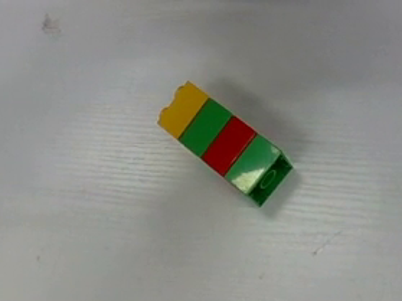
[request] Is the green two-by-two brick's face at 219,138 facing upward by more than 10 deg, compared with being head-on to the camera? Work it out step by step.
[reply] Normal (right, down, forward): x=-0.39, y=-0.29, z=-0.87
Result: Yep
